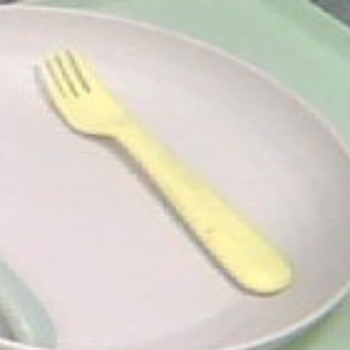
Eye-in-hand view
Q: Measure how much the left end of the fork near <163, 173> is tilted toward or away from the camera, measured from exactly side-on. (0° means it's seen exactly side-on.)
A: Away by 39°.
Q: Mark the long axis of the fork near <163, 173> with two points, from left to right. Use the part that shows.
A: <45, 57> and <283, 289>
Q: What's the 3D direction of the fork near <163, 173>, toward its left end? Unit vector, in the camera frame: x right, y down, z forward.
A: (-0.56, -0.56, 0.61)
